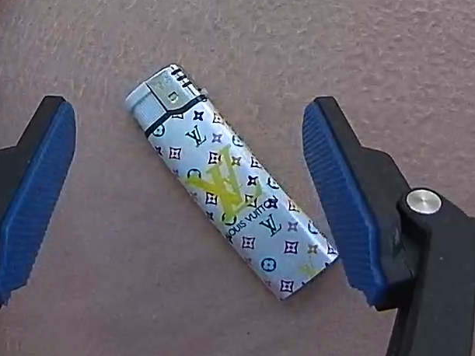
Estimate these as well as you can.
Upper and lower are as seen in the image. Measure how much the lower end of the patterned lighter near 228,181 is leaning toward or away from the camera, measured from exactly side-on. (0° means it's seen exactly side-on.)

Toward by 7°.

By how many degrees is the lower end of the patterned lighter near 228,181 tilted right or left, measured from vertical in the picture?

Right by 38°.

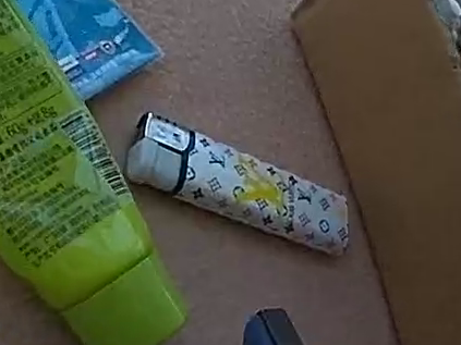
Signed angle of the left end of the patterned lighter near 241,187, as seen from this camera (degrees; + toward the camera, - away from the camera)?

30

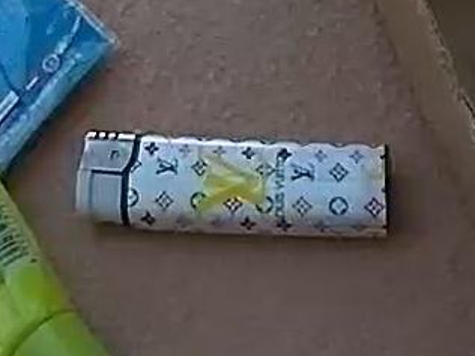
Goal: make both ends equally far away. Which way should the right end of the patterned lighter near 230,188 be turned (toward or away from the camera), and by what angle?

Turn it away from the camera by 12°.

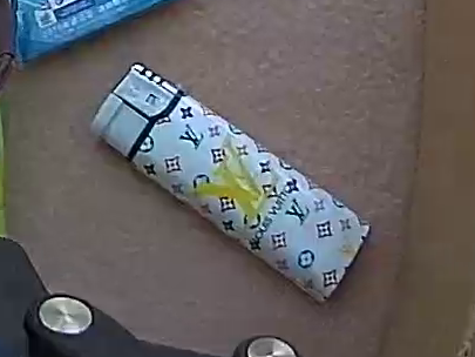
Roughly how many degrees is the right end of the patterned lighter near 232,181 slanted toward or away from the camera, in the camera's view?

Away by 1°.

